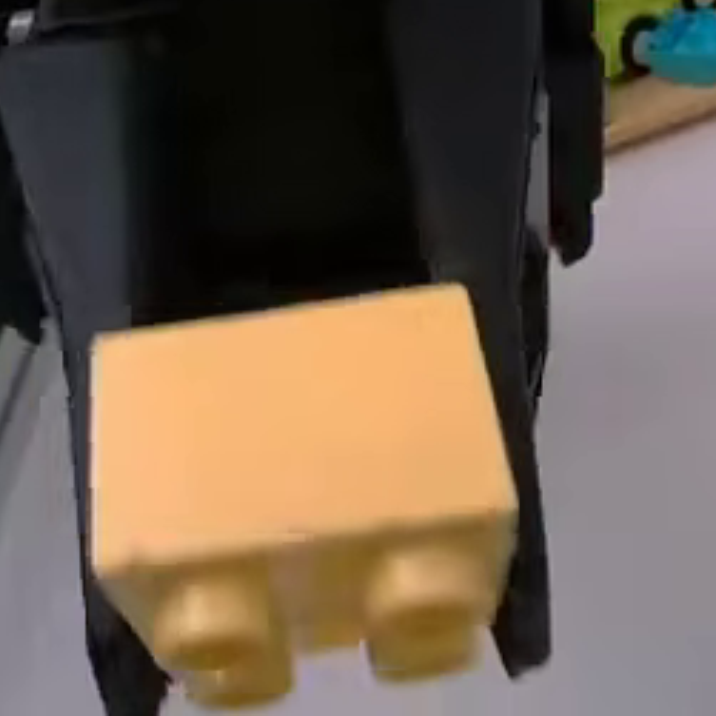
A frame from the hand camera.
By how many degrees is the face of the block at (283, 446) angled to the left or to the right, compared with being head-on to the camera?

to the left by 7°

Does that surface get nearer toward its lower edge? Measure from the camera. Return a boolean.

true

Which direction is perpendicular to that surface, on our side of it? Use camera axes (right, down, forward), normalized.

[-0.05, -0.42, -0.90]

